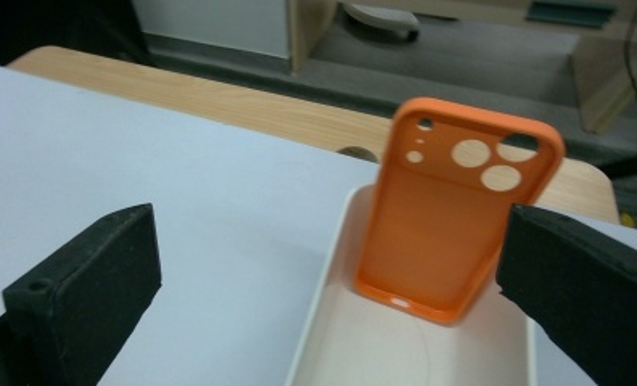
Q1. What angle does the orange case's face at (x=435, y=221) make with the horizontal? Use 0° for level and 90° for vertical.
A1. 78 degrees

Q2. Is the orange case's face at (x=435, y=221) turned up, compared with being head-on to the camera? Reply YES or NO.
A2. NO

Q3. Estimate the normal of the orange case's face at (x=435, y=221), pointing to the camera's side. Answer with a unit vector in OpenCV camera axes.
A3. x=-0.29, y=0.59, z=-0.75

